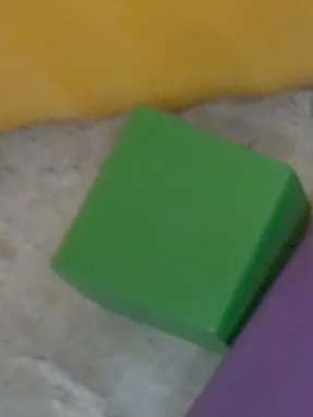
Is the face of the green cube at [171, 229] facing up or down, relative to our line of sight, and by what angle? 24 degrees up
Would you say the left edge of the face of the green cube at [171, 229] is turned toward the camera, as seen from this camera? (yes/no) no
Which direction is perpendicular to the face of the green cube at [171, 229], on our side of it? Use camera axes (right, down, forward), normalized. x=-0.38, y=-0.39, z=-0.84
